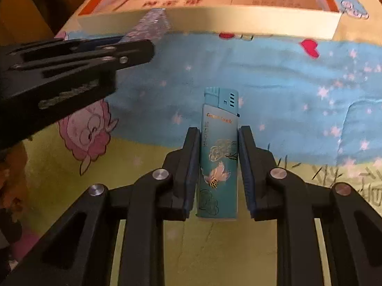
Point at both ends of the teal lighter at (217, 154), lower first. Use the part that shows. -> (214, 219) and (221, 88)
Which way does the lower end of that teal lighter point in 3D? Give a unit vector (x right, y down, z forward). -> (-0.10, 0.97, -0.22)
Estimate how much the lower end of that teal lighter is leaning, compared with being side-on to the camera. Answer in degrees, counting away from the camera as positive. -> -11
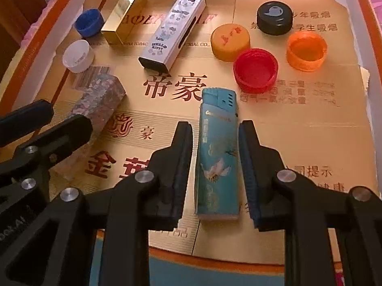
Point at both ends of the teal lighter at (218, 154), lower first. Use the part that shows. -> (216, 219) and (220, 87)
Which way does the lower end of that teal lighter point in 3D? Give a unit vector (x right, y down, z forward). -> (-0.08, 0.92, -0.38)
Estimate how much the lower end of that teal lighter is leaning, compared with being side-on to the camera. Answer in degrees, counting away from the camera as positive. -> -22
